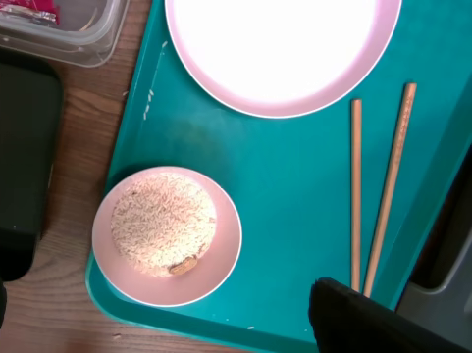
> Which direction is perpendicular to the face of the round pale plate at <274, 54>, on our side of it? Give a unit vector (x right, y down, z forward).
x=0.27, y=0.18, z=-0.95
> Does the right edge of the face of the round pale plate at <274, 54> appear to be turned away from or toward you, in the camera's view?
Away from me
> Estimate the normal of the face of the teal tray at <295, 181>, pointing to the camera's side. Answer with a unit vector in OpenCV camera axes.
x=0.26, y=0.20, z=-0.95
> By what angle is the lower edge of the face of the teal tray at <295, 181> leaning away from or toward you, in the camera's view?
Away from me by 14 degrees
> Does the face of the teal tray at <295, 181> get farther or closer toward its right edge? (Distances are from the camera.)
Farther
